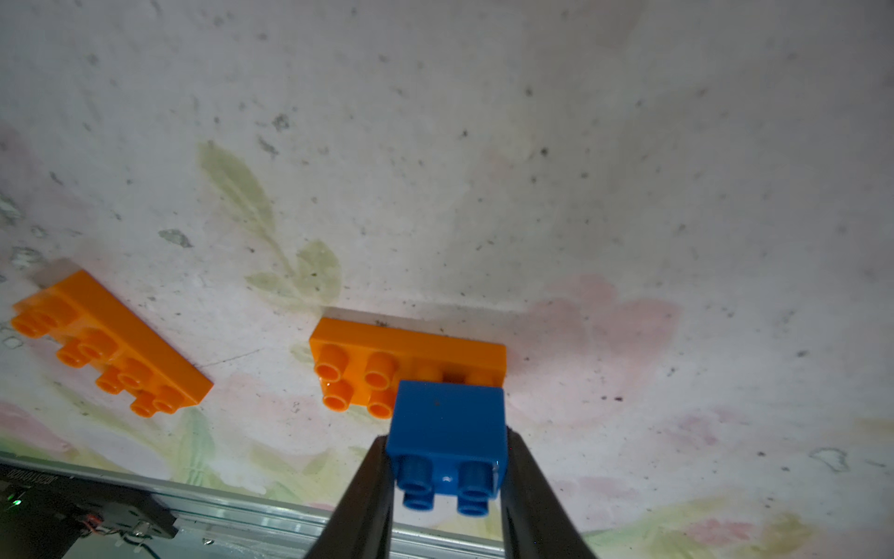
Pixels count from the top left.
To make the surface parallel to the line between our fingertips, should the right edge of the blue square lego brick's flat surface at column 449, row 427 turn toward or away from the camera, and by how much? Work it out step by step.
Normal (right, down, forward): x=-0.02, y=-0.74, z=-0.67
Line between the fingertips: x=1.00, y=0.01, z=0.01
Result: turn it 2 deg away from the camera
